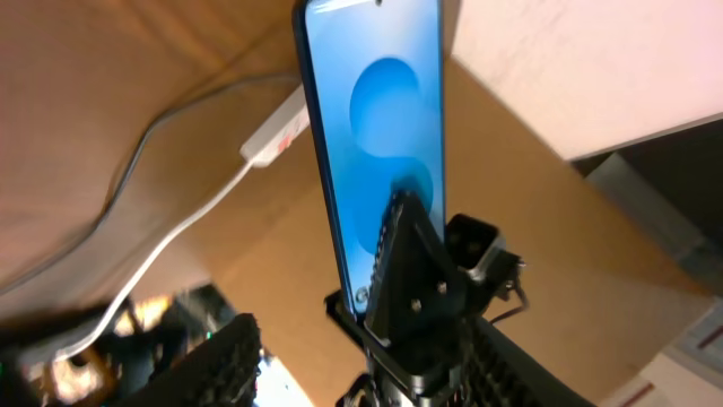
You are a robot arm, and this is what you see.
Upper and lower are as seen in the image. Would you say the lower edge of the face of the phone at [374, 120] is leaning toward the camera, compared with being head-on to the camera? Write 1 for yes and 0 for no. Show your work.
Normal (right, down, forward): [0.57, 0.36, -0.74]
Result: 0
